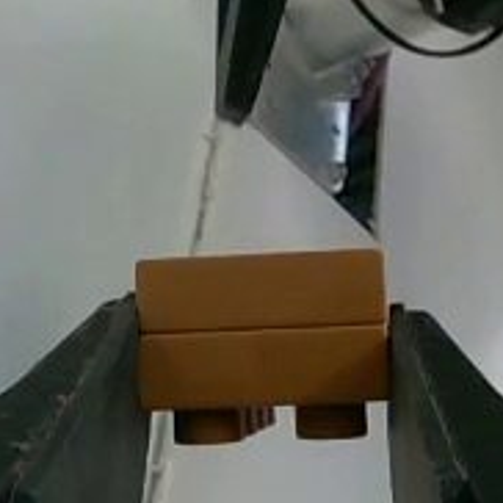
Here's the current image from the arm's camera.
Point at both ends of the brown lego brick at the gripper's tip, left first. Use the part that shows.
[138, 300] and [384, 283]
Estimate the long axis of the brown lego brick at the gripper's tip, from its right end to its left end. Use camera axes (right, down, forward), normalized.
[-0.99, 0.07, 0.08]
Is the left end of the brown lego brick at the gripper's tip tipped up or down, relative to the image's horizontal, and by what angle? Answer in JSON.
{"direction": "down", "degrees": 4}
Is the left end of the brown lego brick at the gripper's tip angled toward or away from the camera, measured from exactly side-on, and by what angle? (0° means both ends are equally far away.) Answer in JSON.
{"direction": "away", "degrees": 4}
